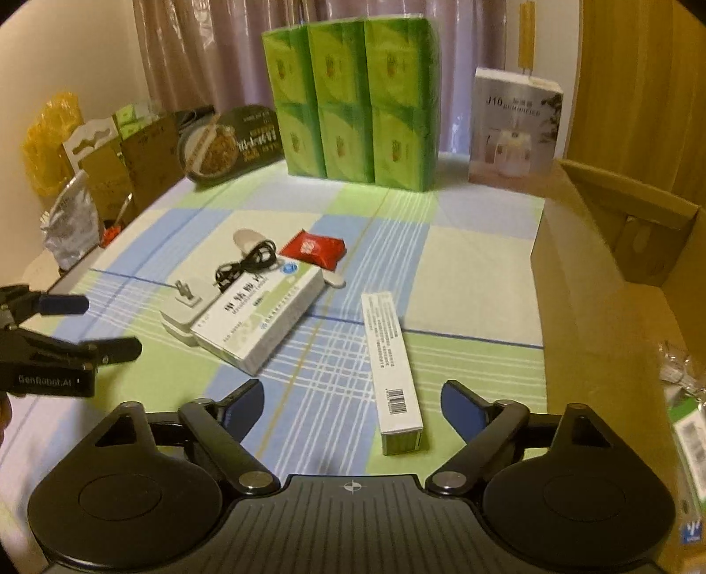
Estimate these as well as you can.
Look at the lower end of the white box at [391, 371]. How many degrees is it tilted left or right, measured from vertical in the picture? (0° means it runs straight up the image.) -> Right by 8 degrees.
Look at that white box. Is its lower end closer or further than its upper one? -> Closer.
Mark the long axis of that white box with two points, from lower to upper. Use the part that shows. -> [402, 452] and [378, 290]
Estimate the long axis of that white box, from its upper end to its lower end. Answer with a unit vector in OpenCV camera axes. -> x=0.05, y=0.65, z=-0.76
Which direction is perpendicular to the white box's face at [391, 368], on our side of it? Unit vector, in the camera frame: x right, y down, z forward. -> x=-0.07, y=-0.76, z=-0.65
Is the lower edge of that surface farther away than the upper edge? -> Nope.
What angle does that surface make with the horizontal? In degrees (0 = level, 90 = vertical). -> 2 degrees.
